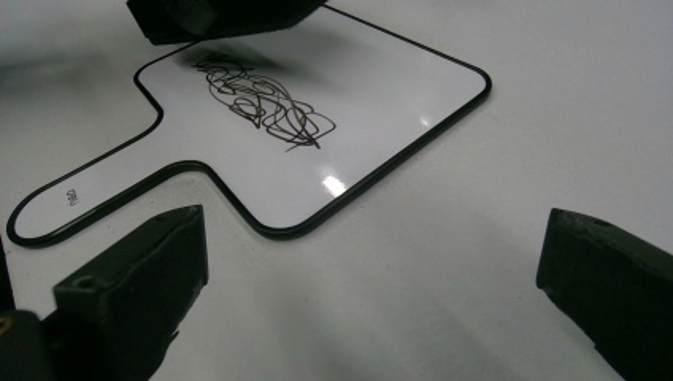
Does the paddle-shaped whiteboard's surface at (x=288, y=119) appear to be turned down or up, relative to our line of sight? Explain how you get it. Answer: Normal (right, down, forward): x=-0.11, y=-0.62, z=-0.78
Result: Up.
